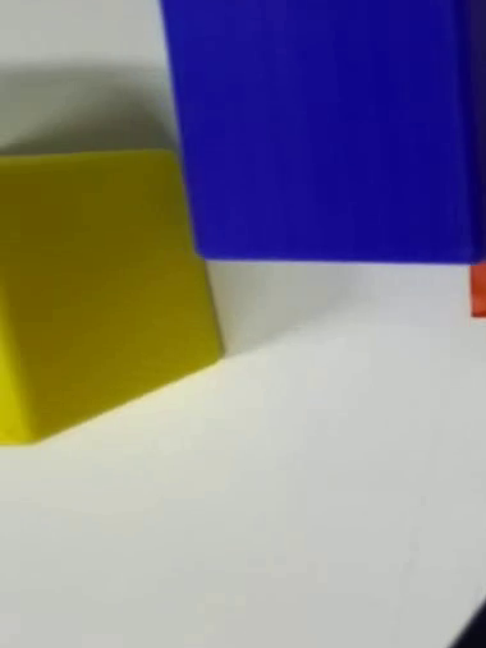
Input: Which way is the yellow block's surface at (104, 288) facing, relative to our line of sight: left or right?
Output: right
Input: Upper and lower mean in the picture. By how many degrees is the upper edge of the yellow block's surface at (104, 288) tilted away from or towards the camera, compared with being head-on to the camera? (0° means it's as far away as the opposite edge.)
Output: 5 deg away
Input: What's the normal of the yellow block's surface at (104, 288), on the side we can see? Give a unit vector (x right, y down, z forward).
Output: (0.80, -0.04, -0.59)
